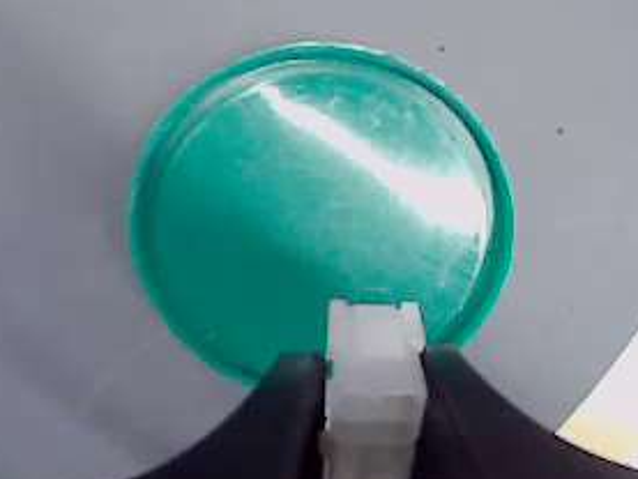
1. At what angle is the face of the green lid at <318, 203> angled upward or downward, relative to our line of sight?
7 deg downward
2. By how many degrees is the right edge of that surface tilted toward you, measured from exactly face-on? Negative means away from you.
1
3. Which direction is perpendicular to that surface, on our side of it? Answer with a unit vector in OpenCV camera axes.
(-0.01, 0.18, -0.98)
